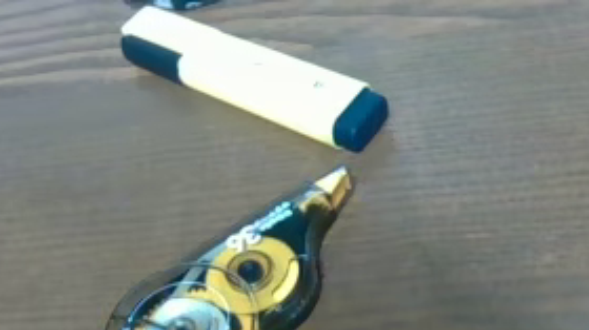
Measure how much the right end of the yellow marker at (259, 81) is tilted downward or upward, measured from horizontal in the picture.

21° downward

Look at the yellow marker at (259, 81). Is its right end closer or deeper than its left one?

Closer

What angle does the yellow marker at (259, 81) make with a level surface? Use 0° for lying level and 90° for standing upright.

0°

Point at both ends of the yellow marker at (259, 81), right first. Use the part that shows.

(382, 128) and (122, 30)

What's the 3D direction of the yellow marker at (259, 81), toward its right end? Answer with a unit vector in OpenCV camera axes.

x=0.77, y=0.30, z=-0.57

